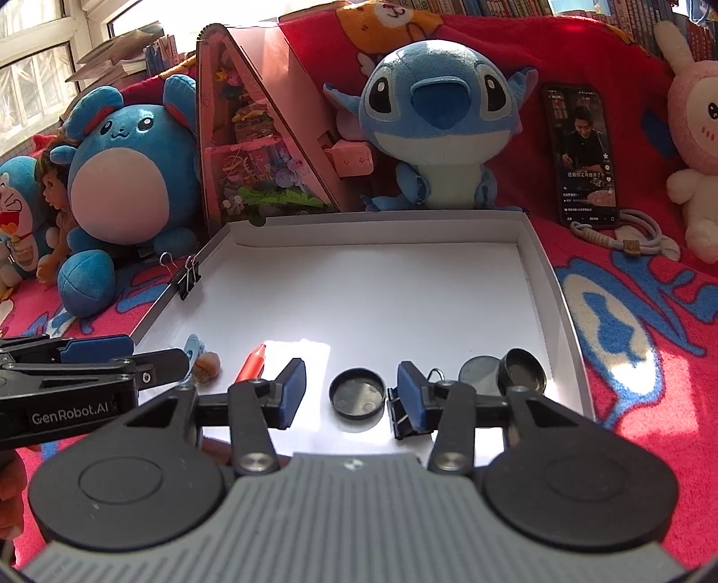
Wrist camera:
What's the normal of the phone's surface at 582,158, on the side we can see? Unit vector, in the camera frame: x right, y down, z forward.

[-0.32, 0.20, -0.93]

